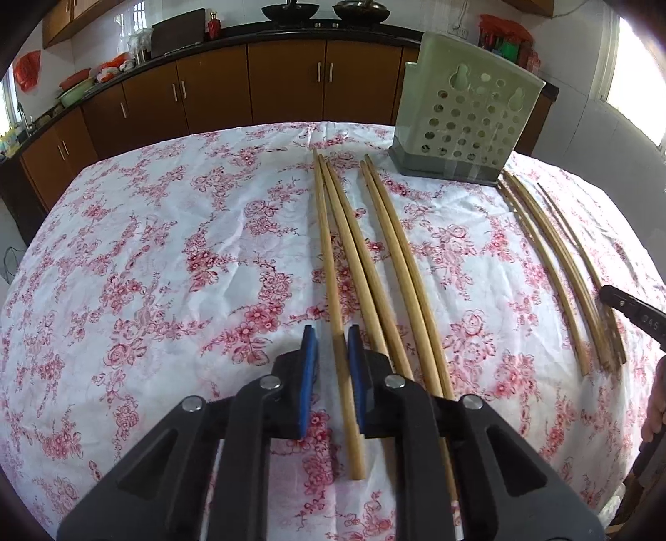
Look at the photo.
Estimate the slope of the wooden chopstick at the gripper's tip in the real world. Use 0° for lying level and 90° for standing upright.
0°

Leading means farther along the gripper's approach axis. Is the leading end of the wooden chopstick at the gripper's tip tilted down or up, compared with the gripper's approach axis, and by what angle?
39° up

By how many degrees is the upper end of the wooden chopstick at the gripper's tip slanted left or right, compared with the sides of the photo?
7° left

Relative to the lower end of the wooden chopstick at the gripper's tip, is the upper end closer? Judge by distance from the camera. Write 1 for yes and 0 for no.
0

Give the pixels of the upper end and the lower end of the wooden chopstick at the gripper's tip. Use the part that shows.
(314, 150) and (357, 479)

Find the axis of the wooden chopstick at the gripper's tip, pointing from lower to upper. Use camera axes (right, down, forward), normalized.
(-0.11, -0.81, 0.58)

